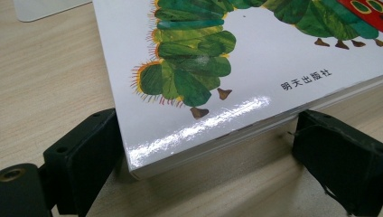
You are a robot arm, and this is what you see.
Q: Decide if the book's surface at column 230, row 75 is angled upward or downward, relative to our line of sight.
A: Upward.
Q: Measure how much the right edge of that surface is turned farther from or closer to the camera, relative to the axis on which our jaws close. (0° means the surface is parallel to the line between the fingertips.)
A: 1 deg closer to the camera.
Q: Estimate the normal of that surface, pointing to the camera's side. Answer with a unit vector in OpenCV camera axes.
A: [-0.02, -0.43, -0.90]
